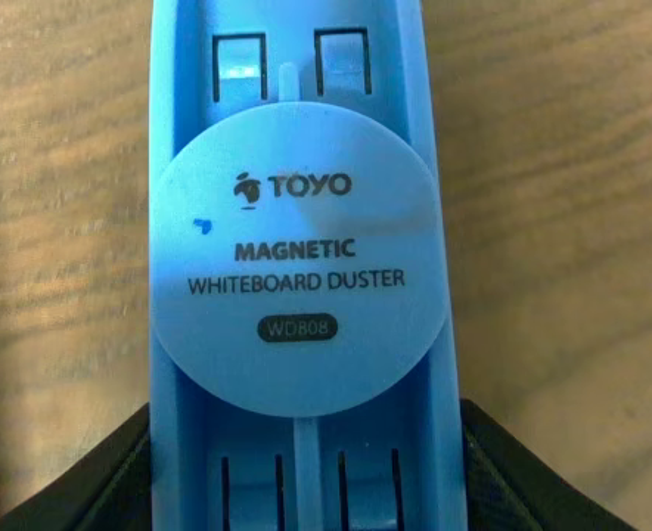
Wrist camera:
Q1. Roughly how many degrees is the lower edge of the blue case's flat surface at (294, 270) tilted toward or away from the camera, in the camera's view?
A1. 6° toward

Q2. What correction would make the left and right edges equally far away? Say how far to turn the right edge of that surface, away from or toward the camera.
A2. turn it 3° away from the camera

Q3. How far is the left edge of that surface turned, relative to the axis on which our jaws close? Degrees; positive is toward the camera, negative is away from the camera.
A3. 0

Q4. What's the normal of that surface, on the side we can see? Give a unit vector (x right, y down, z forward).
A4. [0.01, -0.12, -0.99]

